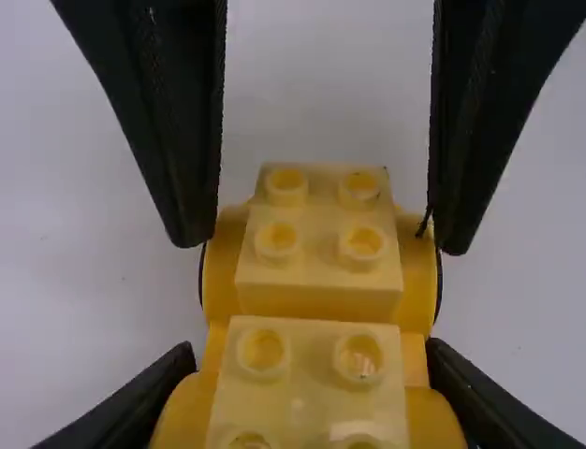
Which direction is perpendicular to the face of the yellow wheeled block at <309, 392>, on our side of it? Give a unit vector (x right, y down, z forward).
(-0.01, -0.59, -0.81)
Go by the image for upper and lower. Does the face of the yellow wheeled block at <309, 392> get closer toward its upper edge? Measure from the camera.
no
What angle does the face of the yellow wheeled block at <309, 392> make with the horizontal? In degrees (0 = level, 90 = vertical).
1 degree
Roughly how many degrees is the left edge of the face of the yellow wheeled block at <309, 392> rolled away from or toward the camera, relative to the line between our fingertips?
1 degree toward
